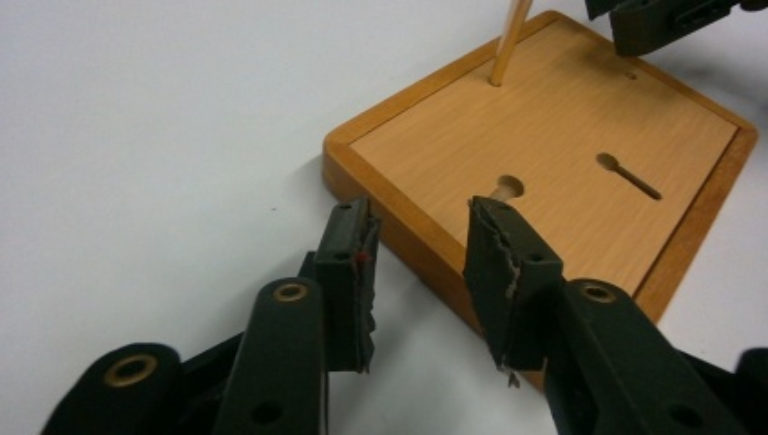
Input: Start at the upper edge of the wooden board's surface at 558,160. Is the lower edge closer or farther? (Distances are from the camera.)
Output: closer
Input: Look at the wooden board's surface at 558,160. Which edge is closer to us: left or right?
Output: left
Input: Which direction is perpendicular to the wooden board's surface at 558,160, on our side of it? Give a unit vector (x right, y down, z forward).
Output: [0.14, -0.55, -0.83]
